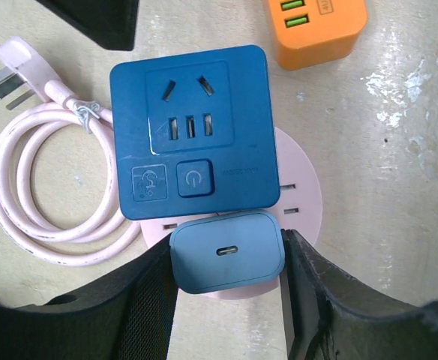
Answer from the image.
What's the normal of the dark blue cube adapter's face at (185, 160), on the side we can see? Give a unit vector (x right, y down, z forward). [-0.17, -0.03, -0.98]
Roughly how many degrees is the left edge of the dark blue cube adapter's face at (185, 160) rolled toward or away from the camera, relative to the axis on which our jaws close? away from the camera by 5°
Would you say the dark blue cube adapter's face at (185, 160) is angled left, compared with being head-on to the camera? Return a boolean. true
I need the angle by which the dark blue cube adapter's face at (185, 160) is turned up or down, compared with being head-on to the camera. up by 5°
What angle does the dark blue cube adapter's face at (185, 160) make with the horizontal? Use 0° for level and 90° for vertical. 1°
